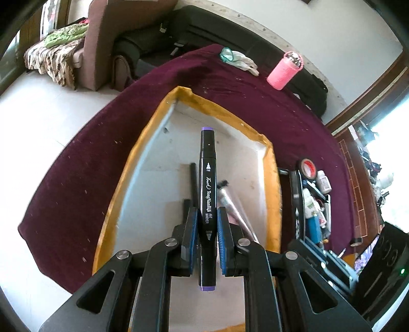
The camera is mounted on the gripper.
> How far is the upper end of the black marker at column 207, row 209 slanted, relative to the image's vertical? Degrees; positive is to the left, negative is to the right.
0
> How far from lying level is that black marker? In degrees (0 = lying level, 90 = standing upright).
5 deg
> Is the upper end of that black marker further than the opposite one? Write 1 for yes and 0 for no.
1
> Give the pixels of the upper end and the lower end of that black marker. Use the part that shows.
column 207, row 127 and column 207, row 291
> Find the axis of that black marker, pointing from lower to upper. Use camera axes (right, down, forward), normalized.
x=0.01, y=-0.91, z=0.42
